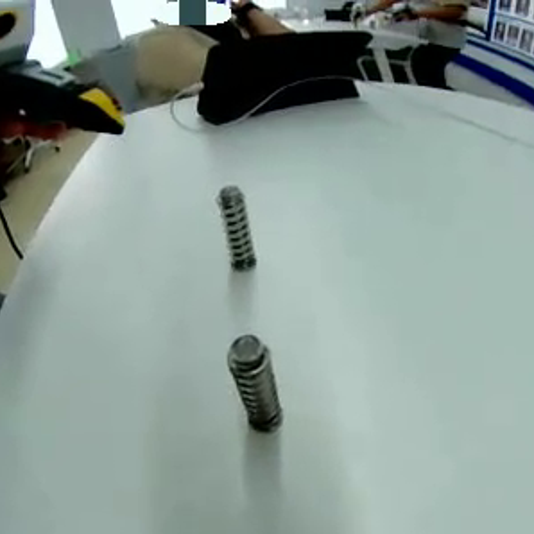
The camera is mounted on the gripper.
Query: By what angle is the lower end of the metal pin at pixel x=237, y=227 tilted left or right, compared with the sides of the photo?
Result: 12° right
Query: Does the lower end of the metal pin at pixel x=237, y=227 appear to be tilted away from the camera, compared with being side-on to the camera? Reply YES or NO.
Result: YES
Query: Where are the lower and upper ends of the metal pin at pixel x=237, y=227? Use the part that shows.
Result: x=245, y=269 and x=228, y=186
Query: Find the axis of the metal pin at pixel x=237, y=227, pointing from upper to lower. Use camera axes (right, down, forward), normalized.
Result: (0.11, 0.72, 0.68)
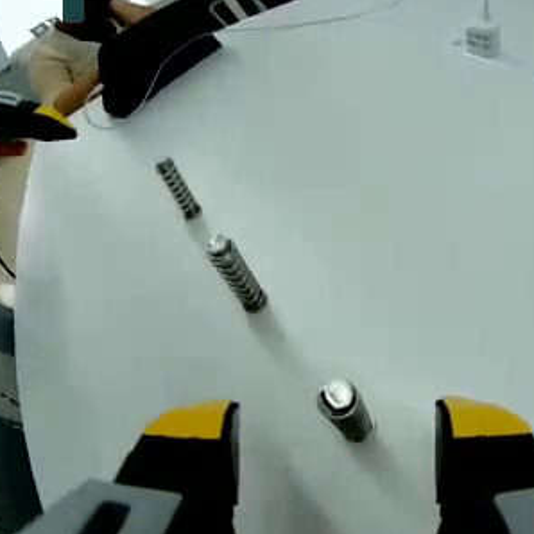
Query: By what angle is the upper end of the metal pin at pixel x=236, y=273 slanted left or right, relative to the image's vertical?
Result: 33° left
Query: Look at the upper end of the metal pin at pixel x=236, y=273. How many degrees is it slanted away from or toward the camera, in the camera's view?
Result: 47° toward the camera
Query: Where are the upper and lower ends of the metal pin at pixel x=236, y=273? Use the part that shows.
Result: x=213, y=237 and x=259, y=308
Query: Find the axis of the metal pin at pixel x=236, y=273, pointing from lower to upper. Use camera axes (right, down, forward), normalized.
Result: (-0.32, -0.59, -0.74)
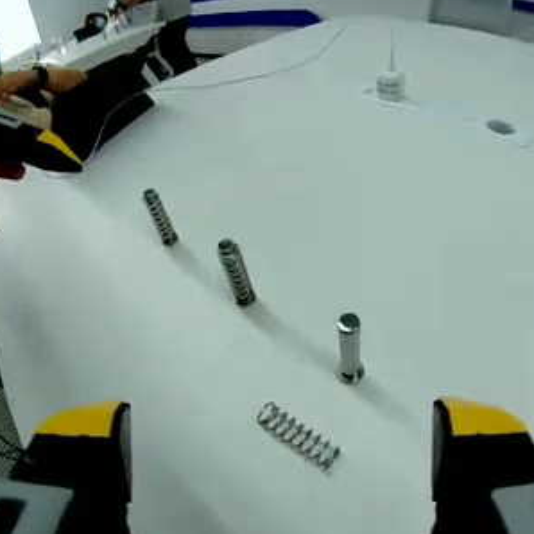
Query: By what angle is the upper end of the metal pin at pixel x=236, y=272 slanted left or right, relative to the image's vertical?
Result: 20° left
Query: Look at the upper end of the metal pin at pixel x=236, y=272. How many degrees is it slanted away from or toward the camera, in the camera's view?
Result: 44° toward the camera
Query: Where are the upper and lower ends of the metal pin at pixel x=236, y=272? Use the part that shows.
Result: x=224, y=239 and x=248, y=304
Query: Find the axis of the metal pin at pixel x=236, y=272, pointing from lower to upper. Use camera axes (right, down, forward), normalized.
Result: (-0.20, -0.69, -0.70)
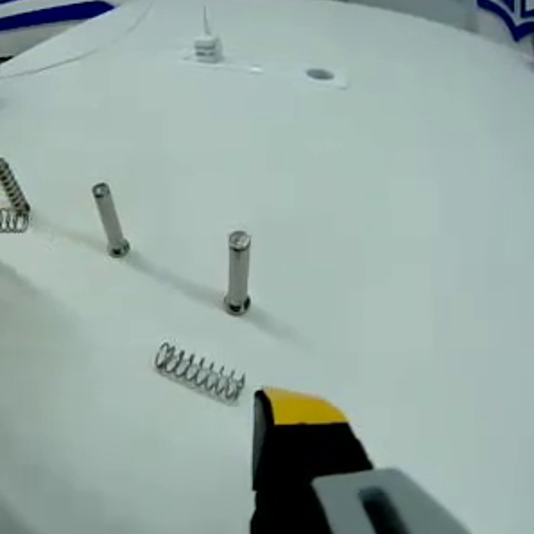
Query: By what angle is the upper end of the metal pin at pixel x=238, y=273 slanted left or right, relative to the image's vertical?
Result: 3° right
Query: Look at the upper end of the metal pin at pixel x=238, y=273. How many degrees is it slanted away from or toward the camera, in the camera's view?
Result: 52° toward the camera
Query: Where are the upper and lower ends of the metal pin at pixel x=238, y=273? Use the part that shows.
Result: x=240, y=231 and x=235, y=314
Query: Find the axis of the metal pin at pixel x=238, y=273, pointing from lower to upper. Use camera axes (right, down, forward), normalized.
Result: (0.08, -0.63, -0.77)
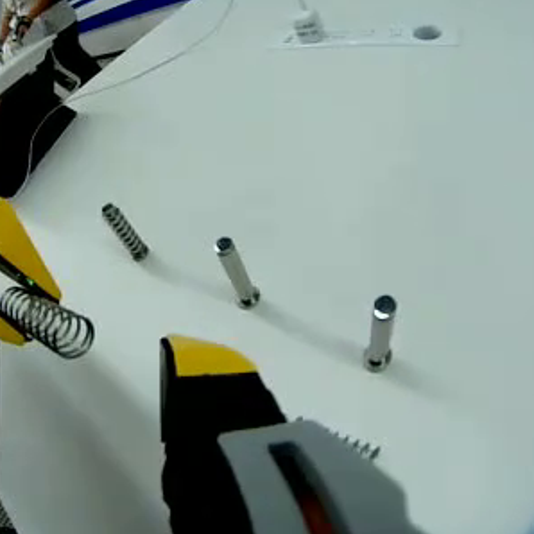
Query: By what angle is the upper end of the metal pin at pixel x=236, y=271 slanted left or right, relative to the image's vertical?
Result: 25° left
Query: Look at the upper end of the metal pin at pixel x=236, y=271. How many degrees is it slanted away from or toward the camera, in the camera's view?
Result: 51° toward the camera
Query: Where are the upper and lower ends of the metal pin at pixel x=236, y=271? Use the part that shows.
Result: x=220, y=237 and x=252, y=306
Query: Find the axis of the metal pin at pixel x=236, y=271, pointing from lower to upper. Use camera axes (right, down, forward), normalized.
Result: (-0.23, -0.58, -0.78)
